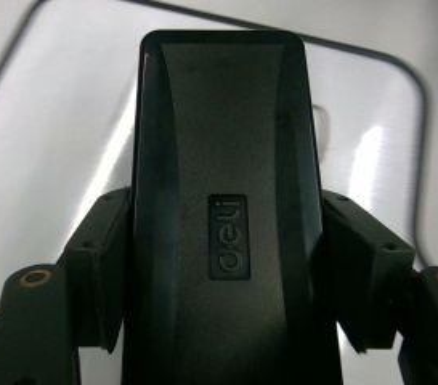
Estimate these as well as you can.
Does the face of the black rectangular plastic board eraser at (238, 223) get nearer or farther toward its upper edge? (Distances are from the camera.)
farther
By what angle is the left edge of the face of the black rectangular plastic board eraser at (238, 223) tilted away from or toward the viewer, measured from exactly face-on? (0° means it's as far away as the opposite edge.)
toward by 8°
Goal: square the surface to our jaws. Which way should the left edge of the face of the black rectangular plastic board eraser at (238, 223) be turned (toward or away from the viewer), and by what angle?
turn it away from the viewer by 1°
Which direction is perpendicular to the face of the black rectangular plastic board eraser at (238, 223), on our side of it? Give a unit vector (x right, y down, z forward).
[0.09, -0.29, -0.95]
